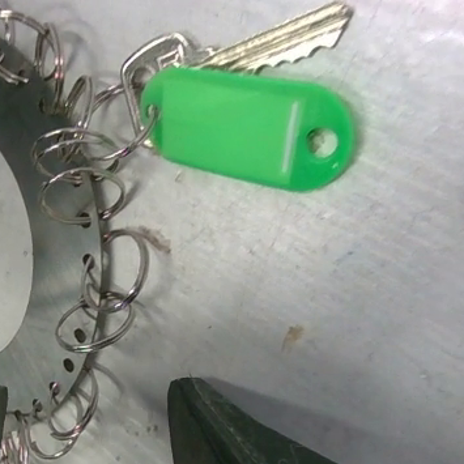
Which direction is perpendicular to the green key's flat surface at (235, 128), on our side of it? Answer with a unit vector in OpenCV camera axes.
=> [-0.42, 0.22, -0.88]
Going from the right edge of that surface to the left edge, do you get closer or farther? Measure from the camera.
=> Farther.
